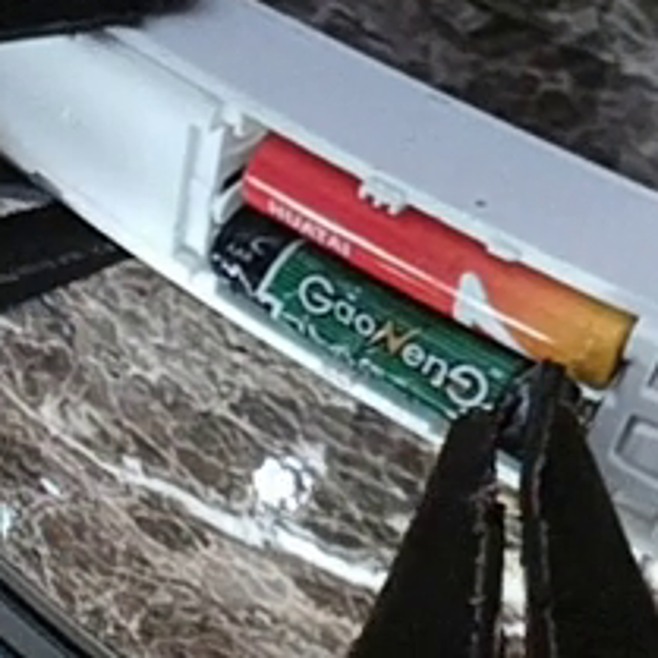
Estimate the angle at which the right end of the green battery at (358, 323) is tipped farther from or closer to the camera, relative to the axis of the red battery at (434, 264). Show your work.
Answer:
Ends: right (504, 406); left (215, 234)
Axis, left to right (right, down, forward): [0.77, 0.48, -0.42]
Other ends: right (624, 355); left (248, 166)
Other axis, left to right: [0.81, 0.46, -0.37]
Result: 3 degrees closer to the camera
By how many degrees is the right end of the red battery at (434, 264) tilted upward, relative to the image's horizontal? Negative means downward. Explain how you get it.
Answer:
Ends: right (624, 355); left (248, 166)
Result: -27
